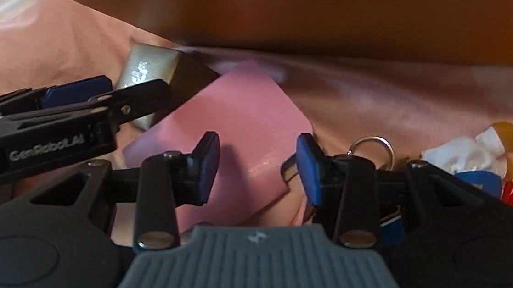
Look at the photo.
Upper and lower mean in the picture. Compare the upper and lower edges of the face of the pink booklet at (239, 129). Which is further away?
upper

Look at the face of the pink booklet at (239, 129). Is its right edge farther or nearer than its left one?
nearer

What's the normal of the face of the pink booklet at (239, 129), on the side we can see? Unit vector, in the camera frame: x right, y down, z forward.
[-0.37, -0.30, -0.88]

